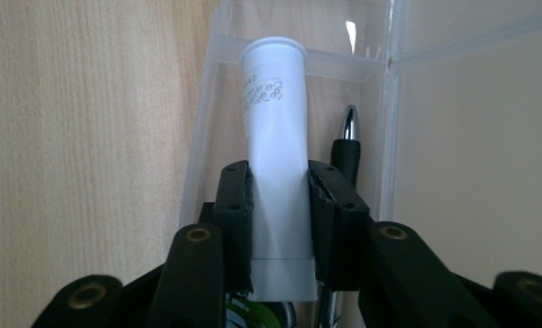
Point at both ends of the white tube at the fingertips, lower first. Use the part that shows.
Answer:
<284, 301> and <275, 36>
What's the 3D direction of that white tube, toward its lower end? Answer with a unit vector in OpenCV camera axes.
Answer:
[0.03, 0.98, -0.20]
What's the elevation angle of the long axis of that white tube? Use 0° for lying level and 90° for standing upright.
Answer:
4°.
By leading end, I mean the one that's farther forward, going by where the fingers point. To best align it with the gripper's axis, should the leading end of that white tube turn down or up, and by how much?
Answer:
Turn it 60° down.
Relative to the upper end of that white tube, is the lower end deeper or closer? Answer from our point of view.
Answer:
Closer.
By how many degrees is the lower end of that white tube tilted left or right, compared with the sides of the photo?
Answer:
2° right.
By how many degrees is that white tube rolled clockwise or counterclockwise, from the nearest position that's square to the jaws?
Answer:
1° counterclockwise.
